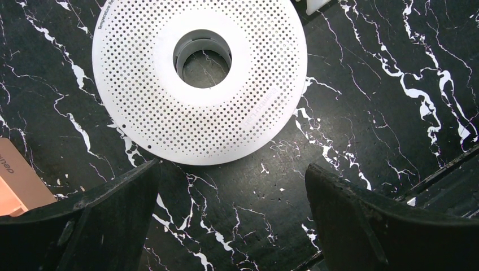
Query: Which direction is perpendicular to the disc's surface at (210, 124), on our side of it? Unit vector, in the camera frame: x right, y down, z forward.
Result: x=0.09, y=0.03, z=-1.00
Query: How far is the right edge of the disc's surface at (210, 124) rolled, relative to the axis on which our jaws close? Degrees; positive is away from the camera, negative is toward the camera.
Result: 4
